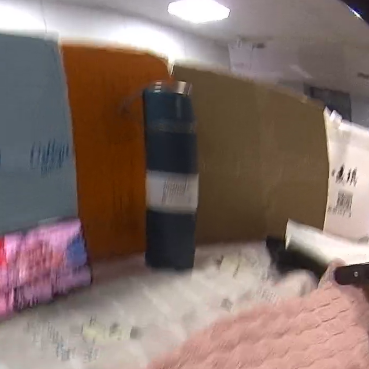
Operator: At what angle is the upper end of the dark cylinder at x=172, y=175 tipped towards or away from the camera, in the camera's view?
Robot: towards the camera by 6 degrees
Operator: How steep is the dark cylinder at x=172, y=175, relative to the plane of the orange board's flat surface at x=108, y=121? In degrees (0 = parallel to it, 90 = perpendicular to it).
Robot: 3 degrees
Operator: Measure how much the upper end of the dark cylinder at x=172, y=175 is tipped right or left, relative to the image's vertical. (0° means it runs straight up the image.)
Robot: 0 degrees
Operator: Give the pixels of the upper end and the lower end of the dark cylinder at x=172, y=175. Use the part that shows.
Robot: x=168, y=81 and x=167, y=269
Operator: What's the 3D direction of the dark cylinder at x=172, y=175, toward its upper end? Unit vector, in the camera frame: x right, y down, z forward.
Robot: x=0.08, y=-0.99, z=-0.11
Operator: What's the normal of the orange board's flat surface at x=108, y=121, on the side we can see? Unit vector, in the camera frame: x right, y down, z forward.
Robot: x=0.57, y=0.19, z=-0.80
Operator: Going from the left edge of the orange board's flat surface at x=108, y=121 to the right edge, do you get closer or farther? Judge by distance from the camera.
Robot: farther
